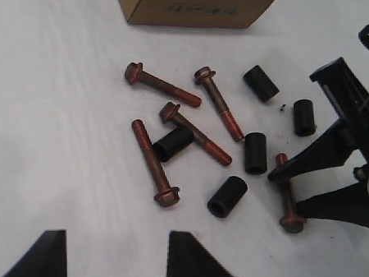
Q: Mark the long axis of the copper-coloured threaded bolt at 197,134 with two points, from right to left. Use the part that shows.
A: 230,164 and 165,105
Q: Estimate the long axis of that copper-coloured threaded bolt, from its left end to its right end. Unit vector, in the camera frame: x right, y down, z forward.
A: [0.72, 0.66, 0.19]
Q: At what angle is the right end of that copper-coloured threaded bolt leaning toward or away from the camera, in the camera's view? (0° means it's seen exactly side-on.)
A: 12 degrees away
